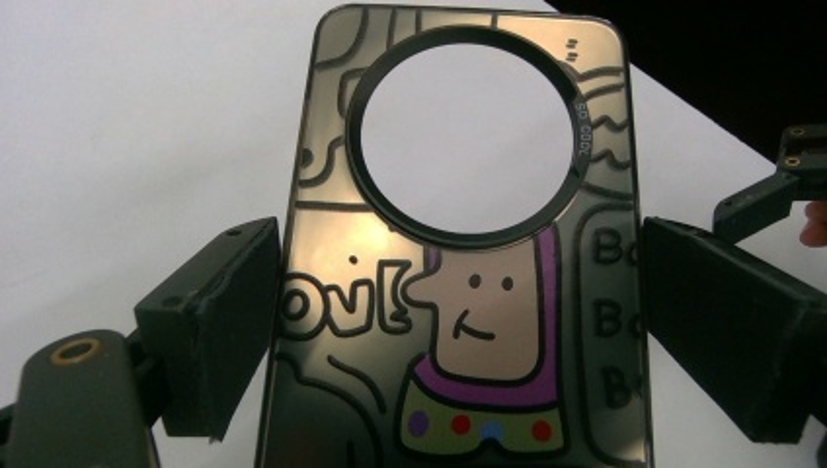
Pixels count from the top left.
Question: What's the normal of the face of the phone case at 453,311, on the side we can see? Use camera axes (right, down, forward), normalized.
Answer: [-0.03, -0.27, -0.96]

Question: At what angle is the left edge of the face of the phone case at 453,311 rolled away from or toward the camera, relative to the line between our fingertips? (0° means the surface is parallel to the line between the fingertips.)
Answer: away by 2°

